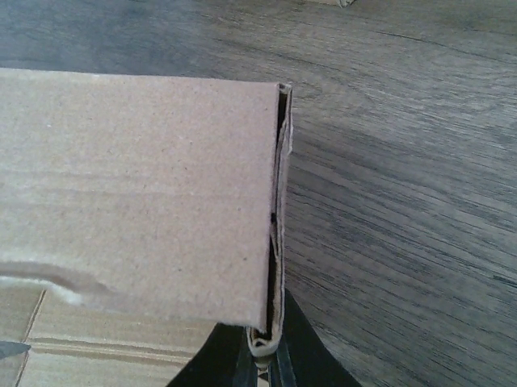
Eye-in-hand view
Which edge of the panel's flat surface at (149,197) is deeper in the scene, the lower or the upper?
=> The upper edge.
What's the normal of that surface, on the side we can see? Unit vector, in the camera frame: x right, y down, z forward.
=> (-0.01, -0.53, -0.85)
